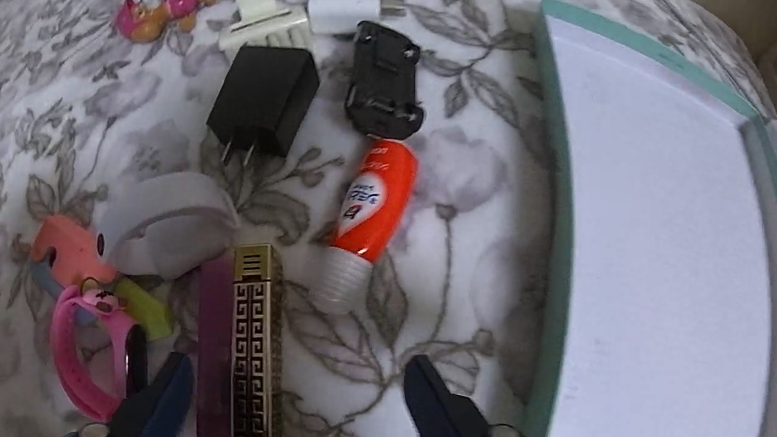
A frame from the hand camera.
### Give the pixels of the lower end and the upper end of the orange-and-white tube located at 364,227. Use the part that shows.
328,313 and 398,141

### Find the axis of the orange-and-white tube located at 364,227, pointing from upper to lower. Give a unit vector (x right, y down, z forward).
x=-0.35, y=0.90, z=-0.27

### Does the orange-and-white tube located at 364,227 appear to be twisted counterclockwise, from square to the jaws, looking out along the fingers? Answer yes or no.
no

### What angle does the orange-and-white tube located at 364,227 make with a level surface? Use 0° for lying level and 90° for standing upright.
6°

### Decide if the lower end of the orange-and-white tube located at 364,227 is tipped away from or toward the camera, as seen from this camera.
toward the camera

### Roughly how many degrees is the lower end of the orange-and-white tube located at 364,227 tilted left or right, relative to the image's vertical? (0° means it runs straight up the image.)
left by 22°

